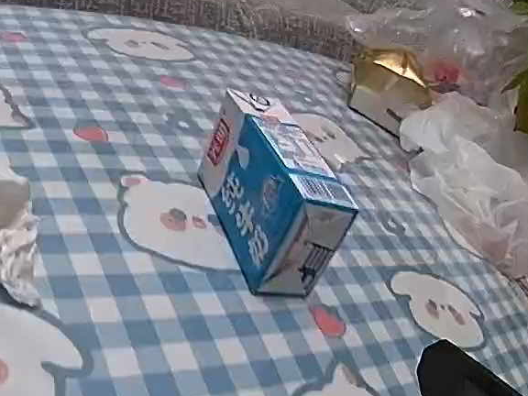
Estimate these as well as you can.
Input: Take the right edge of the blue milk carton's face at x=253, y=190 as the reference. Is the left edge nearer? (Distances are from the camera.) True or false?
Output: False.
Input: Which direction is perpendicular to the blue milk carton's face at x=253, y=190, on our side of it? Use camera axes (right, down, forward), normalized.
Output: x=-0.85, y=-0.10, z=-0.52
